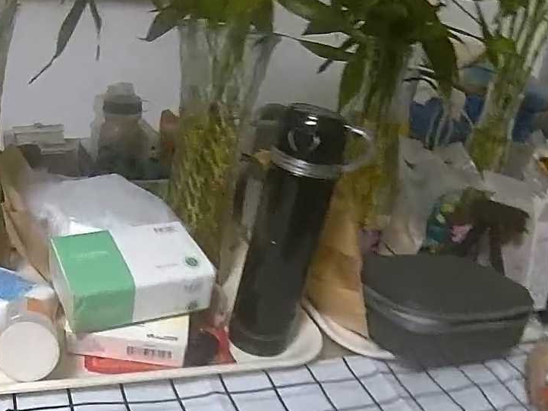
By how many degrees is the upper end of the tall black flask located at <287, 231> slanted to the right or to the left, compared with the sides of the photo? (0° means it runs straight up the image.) 18 degrees right.
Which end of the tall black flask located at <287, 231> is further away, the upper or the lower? Lower.
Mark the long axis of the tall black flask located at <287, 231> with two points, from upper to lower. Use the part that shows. <325, 109> and <248, 353>
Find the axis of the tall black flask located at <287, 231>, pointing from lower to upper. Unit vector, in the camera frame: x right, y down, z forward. [0.27, -0.91, -0.32]
